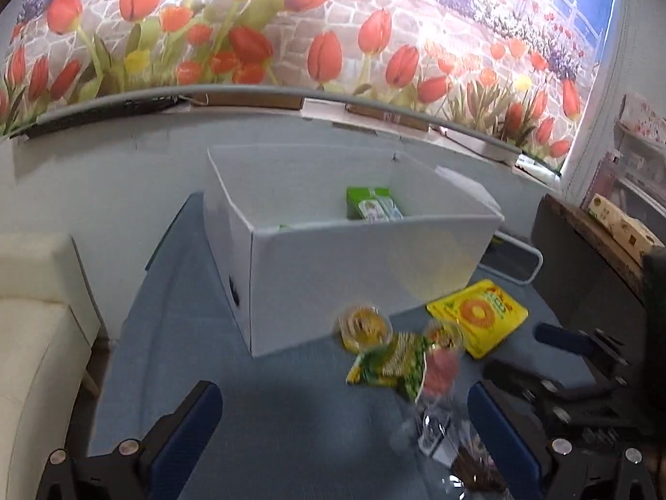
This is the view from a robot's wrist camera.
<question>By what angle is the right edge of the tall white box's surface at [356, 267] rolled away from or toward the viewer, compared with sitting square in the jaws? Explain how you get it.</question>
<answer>Normal (right, down, forward): x=0.48, y=0.56, z=-0.68
Line between the fingertips: x=1.00, y=0.00, z=-0.04
Result: 30 degrees away from the viewer</answer>
